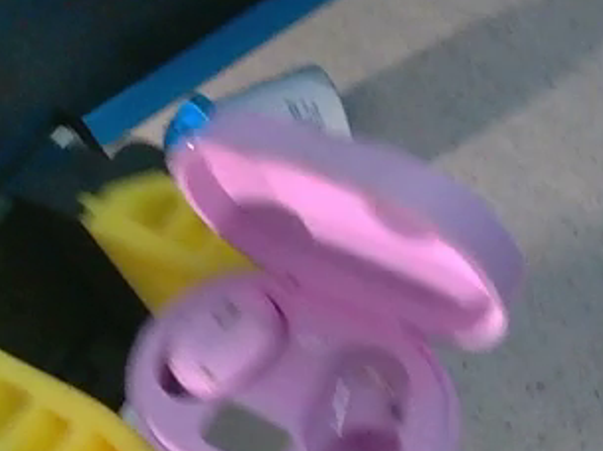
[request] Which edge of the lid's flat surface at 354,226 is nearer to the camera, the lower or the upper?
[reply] The upper edge.
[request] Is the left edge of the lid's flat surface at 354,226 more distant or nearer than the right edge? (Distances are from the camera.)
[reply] More distant.
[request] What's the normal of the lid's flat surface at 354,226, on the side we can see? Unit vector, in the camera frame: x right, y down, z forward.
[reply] (-0.49, 0.80, -0.35)
